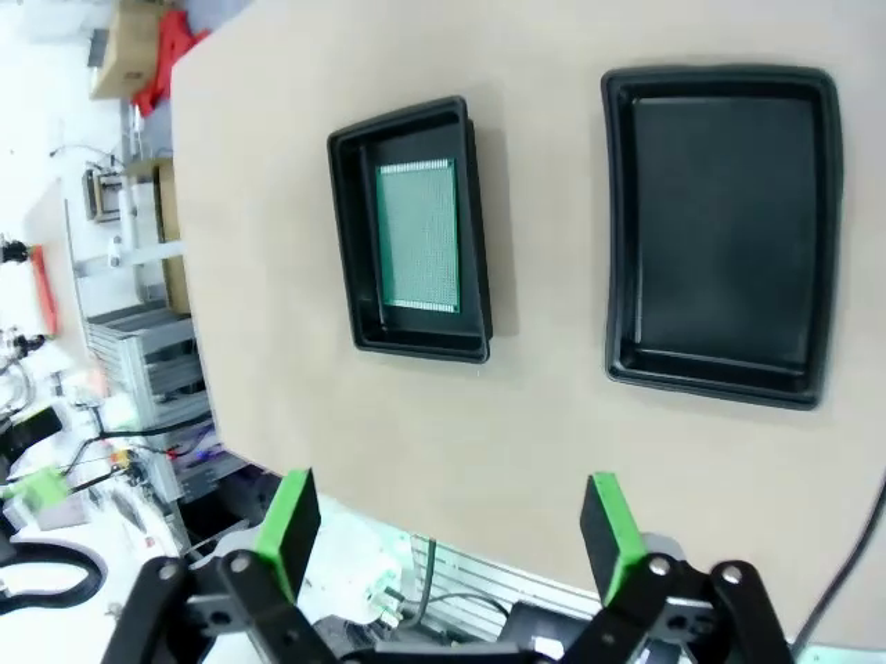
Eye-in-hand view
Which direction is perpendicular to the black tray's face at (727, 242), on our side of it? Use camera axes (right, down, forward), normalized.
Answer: [-0.57, 0.24, -0.79]
